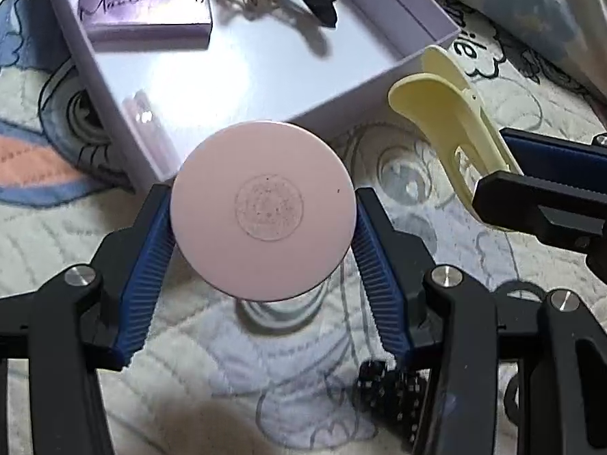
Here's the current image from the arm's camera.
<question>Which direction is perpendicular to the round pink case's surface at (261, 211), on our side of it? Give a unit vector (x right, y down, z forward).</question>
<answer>[0.18, -0.09, -0.98]</answer>
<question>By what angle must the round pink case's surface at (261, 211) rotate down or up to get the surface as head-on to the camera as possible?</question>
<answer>Turn it 7 degrees down</answer>
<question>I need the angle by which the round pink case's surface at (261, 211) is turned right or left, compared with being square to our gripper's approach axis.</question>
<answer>5 degrees right</answer>
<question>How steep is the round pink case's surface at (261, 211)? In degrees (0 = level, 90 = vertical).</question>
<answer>15 degrees</answer>
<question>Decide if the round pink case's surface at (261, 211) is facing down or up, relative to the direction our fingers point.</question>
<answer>Up</answer>
